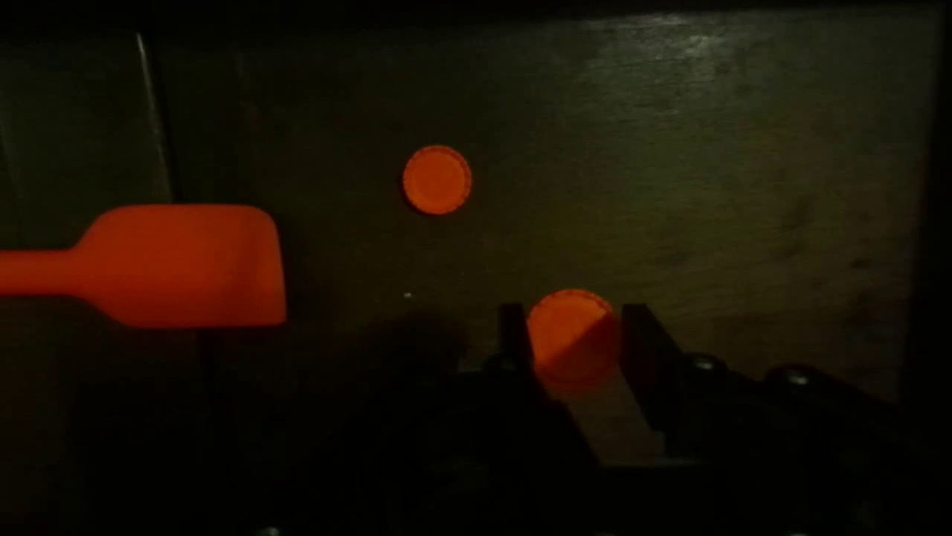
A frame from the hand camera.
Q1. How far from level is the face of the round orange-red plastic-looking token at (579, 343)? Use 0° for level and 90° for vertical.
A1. 16°

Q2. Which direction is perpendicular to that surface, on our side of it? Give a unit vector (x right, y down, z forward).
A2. (0.03, -0.03, -1.00)

